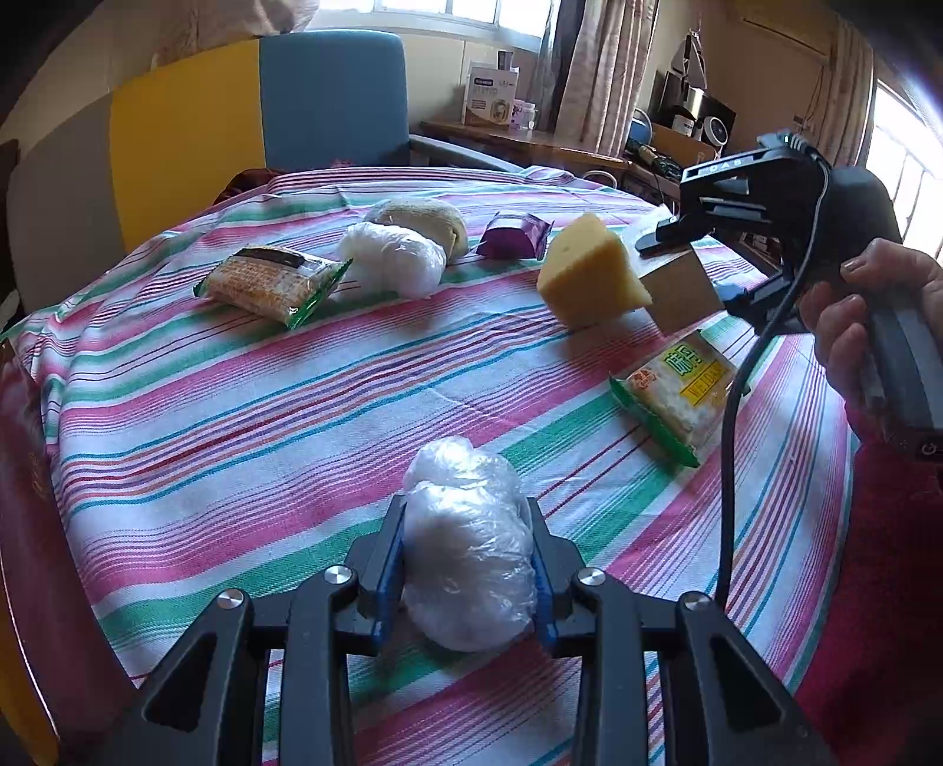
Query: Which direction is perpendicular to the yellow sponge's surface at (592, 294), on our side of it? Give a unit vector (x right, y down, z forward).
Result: [-0.20, 0.70, -0.68]
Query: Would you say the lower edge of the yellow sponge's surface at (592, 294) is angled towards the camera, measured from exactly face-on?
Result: no
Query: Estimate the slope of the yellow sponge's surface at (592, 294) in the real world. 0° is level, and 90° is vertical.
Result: 87°
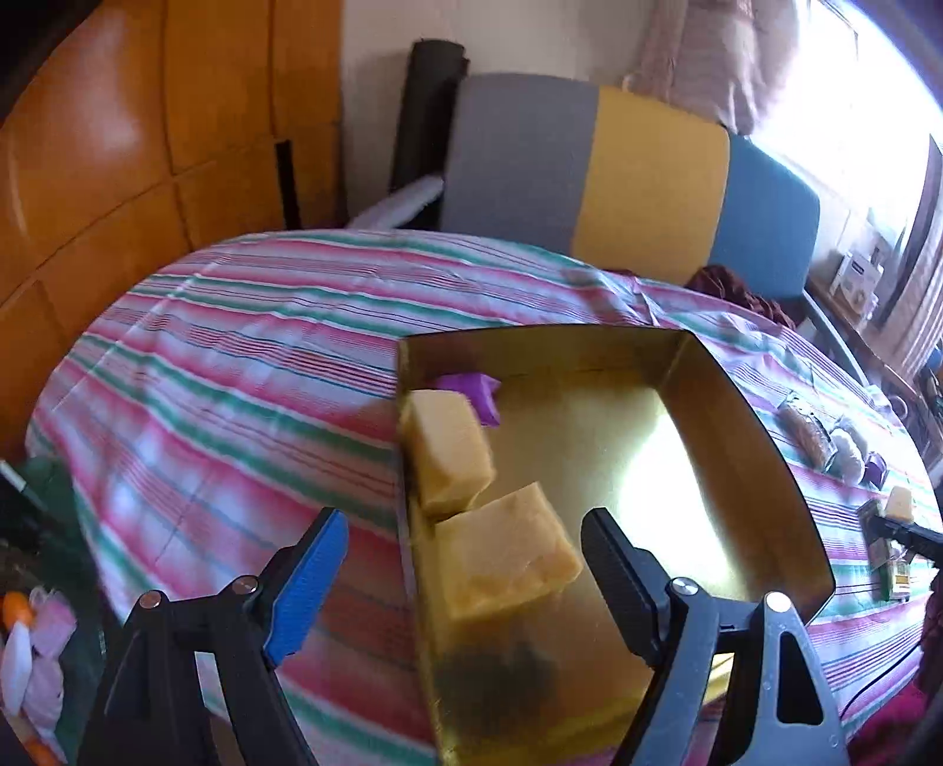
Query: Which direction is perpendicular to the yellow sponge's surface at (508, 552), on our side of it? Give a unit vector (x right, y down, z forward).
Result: [-0.05, -0.62, -0.79]
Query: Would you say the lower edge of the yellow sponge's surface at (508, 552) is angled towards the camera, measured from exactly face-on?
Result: yes
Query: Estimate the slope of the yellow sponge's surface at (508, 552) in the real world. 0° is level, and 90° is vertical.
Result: 10°
